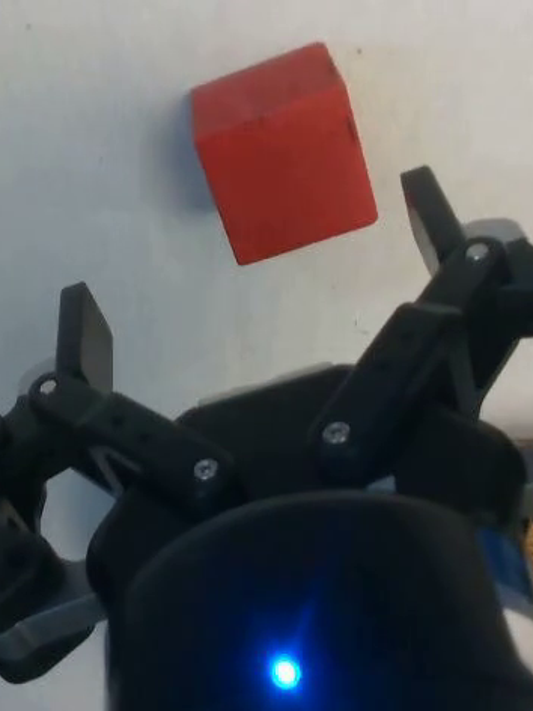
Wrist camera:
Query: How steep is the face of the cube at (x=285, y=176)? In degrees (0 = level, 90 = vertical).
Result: 1°
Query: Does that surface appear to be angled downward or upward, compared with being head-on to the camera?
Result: downward
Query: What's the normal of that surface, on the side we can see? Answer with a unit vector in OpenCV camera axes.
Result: x=0.06, y=0.55, z=-0.84
